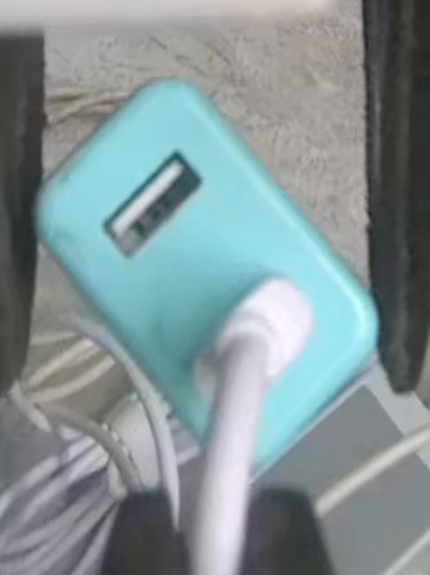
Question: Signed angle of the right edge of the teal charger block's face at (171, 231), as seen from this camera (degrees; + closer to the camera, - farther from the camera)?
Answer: 6

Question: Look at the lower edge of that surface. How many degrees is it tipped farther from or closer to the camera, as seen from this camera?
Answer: 0°

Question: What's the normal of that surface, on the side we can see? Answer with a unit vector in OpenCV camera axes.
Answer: x=-0.06, y=0.04, z=-1.00

